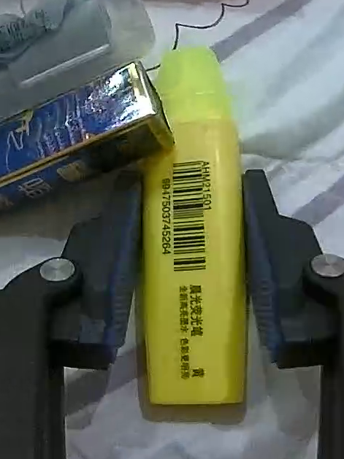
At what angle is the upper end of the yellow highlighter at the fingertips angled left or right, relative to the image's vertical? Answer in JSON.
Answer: {"direction": "right", "degrees": 1}
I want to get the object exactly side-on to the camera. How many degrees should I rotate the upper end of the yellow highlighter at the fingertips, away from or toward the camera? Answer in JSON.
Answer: {"turn": "toward", "degrees": 19}
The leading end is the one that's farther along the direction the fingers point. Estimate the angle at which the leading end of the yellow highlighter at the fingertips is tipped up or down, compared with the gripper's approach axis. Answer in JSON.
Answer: {"direction": "up", "degrees": 39}
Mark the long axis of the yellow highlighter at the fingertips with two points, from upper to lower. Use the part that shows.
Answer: [198, 47] and [191, 405]
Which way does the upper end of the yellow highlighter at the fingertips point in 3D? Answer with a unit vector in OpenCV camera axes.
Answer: [0.04, -0.96, 0.27]
